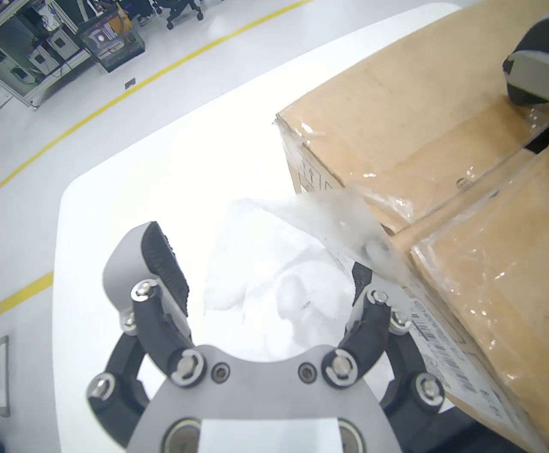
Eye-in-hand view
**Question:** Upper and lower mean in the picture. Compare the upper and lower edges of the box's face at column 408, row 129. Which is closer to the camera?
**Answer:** the lower edge

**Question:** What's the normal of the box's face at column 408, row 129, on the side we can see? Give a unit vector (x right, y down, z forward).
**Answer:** (-0.22, -0.36, -0.91)

